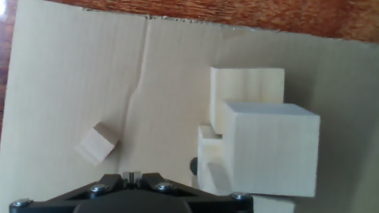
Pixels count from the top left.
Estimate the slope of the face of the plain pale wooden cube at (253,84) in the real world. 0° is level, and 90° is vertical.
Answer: 2 degrees
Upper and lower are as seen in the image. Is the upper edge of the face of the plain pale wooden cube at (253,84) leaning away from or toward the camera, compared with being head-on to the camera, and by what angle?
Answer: 5 degrees toward the camera
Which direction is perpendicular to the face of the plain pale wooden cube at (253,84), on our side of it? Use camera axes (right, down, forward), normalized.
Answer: (0.02, 0.14, -0.99)
